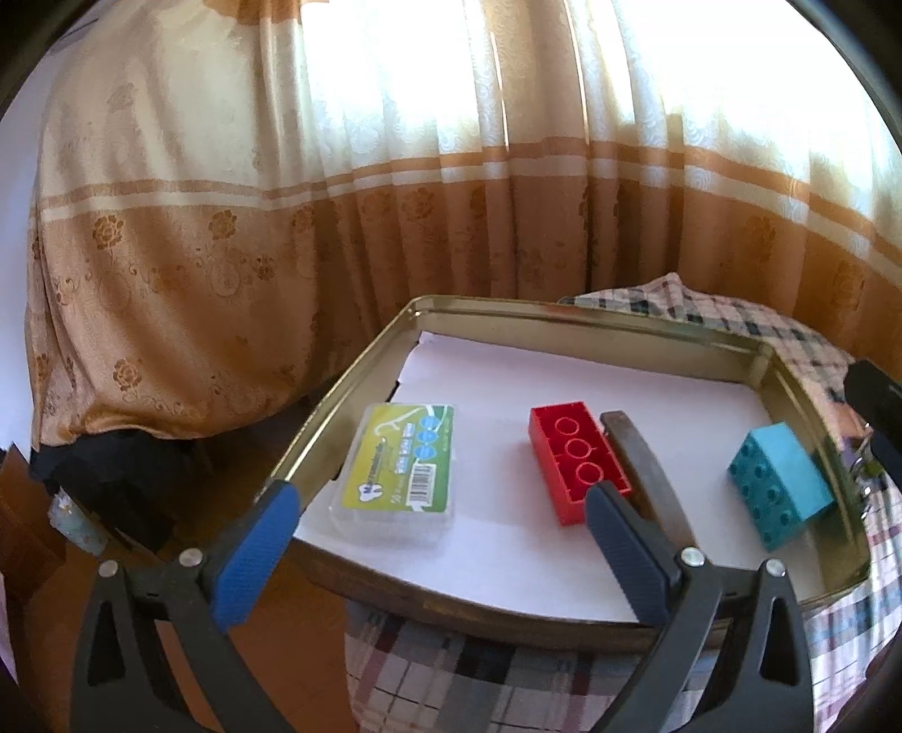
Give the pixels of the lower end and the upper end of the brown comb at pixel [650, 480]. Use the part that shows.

[686, 553] and [608, 409]

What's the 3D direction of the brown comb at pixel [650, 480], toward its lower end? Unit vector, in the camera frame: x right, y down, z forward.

[0.11, 0.56, -0.82]

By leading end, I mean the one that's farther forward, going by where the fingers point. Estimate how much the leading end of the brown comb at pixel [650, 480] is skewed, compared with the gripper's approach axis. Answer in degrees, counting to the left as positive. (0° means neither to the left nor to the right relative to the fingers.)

5

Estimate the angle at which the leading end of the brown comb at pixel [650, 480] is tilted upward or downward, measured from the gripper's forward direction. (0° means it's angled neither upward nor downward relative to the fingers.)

22 degrees upward

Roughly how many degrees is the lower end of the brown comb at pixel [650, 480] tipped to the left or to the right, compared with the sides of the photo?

28 degrees to the right

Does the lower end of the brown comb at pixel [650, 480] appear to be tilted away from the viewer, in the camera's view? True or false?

false

